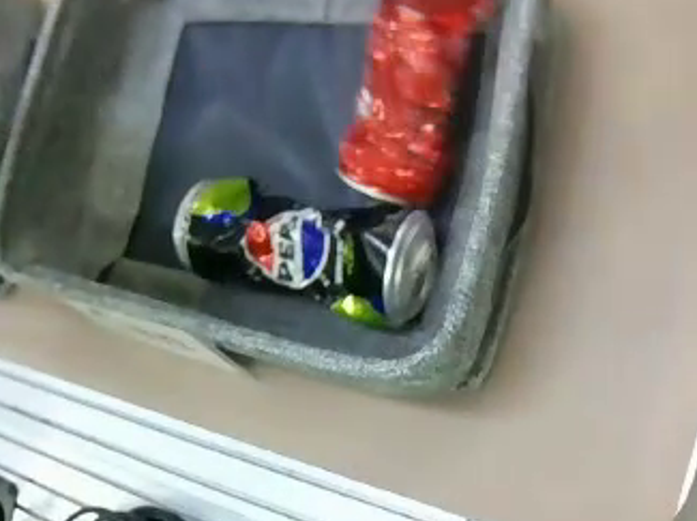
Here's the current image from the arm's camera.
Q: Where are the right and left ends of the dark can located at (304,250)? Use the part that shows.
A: (434,282) and (174,221)
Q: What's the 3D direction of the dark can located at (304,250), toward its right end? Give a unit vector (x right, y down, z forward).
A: (0.88, 0.21, -0.42)
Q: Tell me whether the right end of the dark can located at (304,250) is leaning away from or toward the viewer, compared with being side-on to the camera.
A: toward
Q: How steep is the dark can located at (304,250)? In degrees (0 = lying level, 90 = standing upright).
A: 1°
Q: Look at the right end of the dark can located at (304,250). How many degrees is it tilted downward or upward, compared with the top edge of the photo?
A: down by 13°
